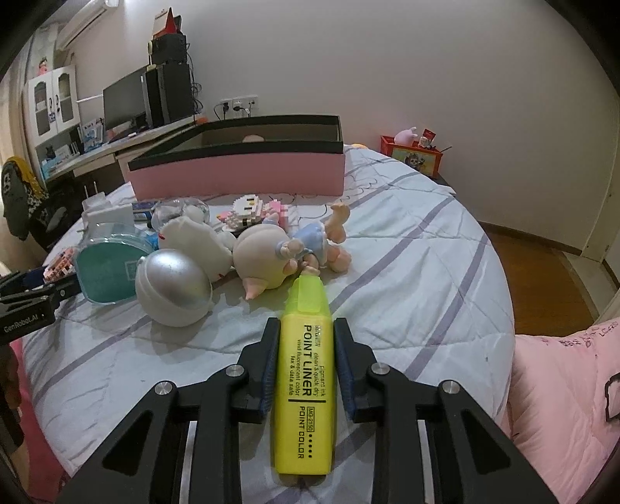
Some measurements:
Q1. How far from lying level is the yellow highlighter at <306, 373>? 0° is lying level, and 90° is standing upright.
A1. 6 deg

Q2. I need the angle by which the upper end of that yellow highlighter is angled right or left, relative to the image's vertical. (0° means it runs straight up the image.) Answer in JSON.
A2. {"direction": "right", "degrees": 1}

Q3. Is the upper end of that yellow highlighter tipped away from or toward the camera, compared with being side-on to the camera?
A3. away

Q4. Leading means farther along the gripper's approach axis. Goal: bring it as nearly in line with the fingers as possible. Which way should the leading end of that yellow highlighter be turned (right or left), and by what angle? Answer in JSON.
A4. {"turn": "left", "degrees": 1}

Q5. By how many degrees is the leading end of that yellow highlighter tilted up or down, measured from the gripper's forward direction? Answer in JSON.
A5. {"direction": "up", "degrees": 33}

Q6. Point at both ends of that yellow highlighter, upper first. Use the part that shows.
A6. <307, 265> and <304, 478>

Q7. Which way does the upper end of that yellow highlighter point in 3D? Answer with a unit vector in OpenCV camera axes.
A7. [0.00, -0.70, 0.71]

